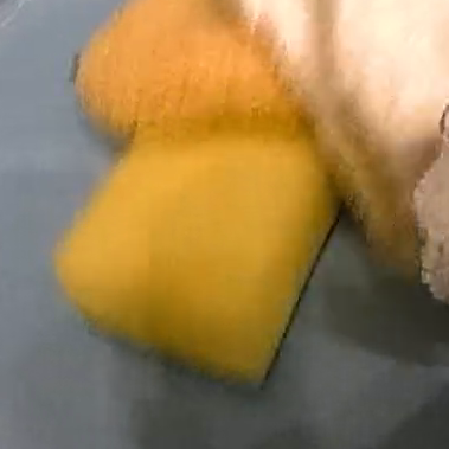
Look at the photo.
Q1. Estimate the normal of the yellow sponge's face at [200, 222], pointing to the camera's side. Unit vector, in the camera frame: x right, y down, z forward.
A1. [-0.21, -0.58, -0.79]

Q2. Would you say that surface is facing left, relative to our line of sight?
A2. Yes

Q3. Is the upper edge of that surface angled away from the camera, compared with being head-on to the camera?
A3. Yes

